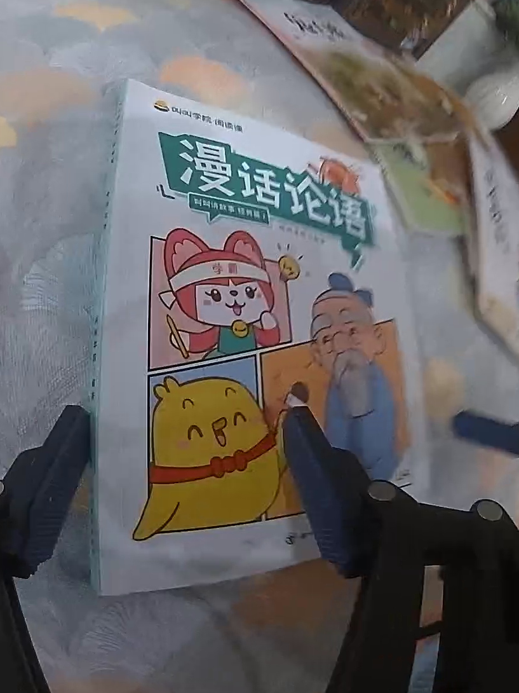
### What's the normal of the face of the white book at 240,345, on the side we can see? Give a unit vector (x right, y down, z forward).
(0.53, -0.24, -0.82)

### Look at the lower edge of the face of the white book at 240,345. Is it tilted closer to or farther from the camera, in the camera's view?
closer to the camera

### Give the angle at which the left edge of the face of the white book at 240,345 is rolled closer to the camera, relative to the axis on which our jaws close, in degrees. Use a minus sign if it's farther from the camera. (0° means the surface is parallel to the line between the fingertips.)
21

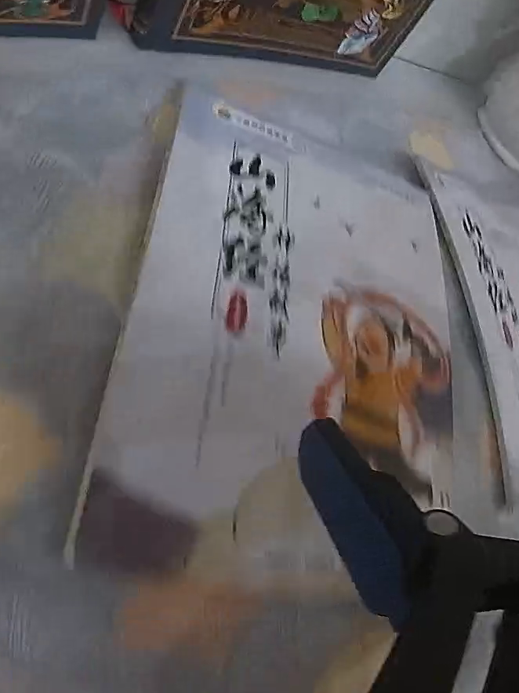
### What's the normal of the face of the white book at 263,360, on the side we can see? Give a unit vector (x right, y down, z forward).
(0.48, -0.31, -0.82)

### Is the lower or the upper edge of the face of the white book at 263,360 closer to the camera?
the lower edge

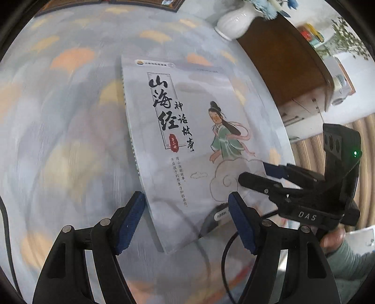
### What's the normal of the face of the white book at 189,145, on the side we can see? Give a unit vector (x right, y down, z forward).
(0.48, -0.27, -0.83)

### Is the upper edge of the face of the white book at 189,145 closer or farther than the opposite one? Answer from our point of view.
farther

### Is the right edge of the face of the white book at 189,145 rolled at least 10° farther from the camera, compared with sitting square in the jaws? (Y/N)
Y

